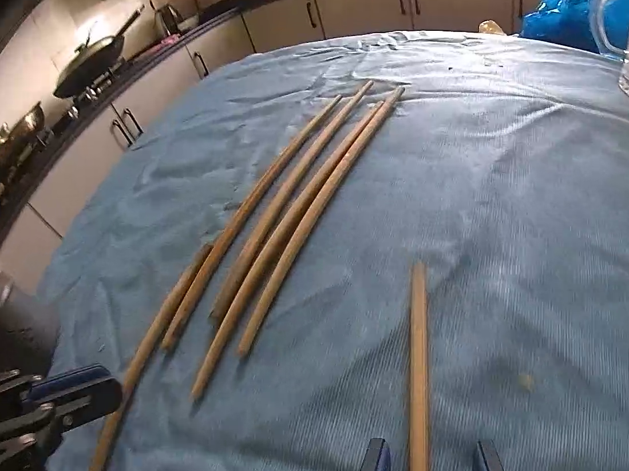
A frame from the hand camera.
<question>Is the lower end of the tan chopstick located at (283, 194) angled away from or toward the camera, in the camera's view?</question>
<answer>Toward the camera</answer>
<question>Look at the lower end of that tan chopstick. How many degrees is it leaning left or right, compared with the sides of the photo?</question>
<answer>Left by 33 deg</answer>
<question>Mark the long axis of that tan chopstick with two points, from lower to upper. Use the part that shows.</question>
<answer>(214, 320) and (372, 81)</answer>
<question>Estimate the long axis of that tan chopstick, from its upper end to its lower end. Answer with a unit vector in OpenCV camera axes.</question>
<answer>x=-0.37, y=0.75, z=-0.55</answer>
